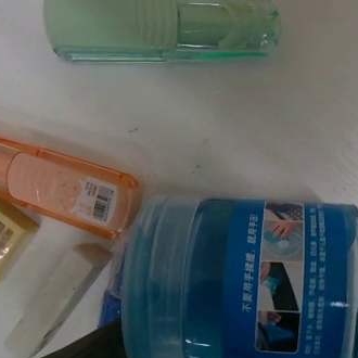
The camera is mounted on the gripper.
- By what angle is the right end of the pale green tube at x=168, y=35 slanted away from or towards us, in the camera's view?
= 12 deg towards.
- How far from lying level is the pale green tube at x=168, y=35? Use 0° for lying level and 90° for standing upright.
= 1 deg.
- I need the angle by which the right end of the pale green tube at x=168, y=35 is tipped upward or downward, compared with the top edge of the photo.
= 1 deg up.
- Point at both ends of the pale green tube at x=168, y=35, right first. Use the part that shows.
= x=279, y=34 and x=48, y=38
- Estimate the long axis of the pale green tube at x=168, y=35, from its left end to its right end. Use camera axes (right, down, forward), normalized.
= [0.98, -0.03, -0.20]
